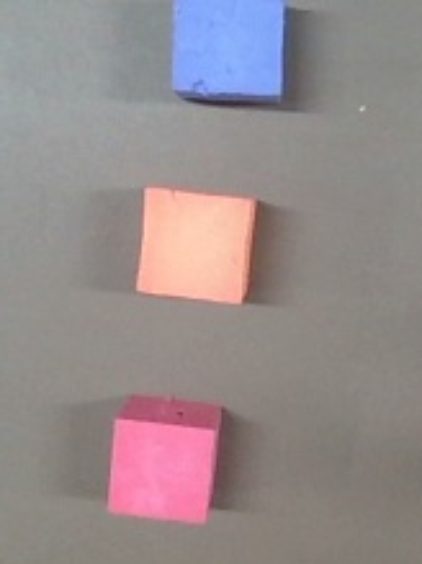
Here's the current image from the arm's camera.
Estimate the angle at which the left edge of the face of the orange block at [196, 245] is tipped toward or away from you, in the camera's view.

5° away from me

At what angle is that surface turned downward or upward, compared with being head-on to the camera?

4° downward

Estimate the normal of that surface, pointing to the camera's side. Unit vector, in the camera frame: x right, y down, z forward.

(-0.07, 0.11, -0.99)

